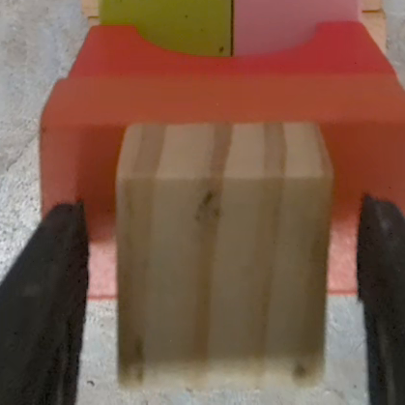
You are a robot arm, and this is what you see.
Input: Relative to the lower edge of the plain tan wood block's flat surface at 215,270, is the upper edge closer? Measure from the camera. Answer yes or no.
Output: yes
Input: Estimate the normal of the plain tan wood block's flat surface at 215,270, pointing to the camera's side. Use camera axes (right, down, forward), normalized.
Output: [-0.01, 0.35, -0.94]
